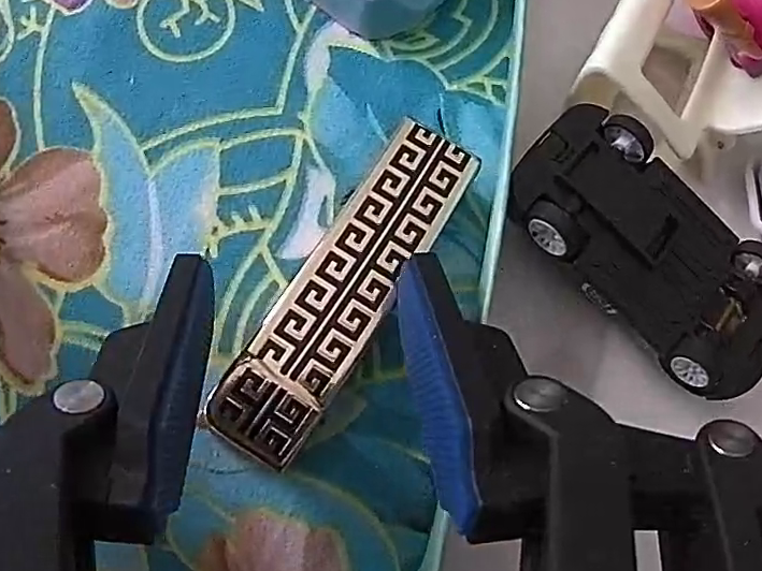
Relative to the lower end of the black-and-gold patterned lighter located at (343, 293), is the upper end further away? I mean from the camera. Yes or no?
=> Yes.
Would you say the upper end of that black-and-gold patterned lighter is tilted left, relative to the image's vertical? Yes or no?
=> No.
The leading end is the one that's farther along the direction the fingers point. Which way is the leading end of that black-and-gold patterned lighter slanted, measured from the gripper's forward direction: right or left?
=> Right.
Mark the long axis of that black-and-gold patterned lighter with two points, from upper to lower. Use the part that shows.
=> (448, 137) and (232, 444)
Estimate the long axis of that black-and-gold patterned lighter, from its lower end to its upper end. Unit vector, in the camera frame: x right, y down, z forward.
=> (0.53, -0.80, 0.26)
